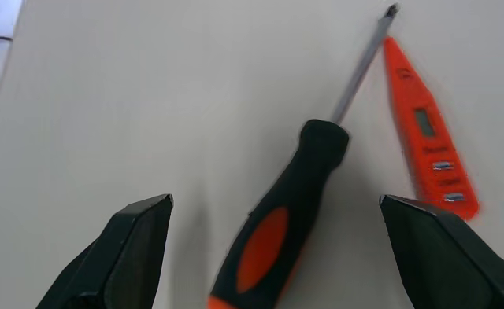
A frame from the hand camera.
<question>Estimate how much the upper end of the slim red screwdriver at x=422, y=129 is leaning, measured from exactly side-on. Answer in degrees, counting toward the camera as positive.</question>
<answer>-33</answer>
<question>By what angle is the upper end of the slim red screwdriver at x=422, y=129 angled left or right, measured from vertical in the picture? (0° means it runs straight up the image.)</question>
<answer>20 degrees left</answer>
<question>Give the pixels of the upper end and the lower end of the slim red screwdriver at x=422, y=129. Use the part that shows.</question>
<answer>x=387, y=36 and x=456, y=223</answer>
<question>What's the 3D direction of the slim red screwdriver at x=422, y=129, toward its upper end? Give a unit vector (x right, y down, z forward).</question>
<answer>[-0.06, -0.84, 0.54]</answer>
